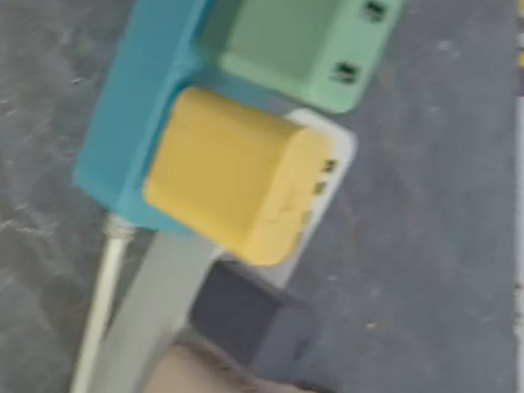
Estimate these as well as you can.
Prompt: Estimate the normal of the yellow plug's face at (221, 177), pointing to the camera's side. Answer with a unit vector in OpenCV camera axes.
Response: x=-0.49, y=-0.04, z=-0.87

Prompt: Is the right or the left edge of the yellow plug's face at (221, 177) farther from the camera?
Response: left

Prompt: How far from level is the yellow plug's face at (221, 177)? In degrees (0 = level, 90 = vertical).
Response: 81°

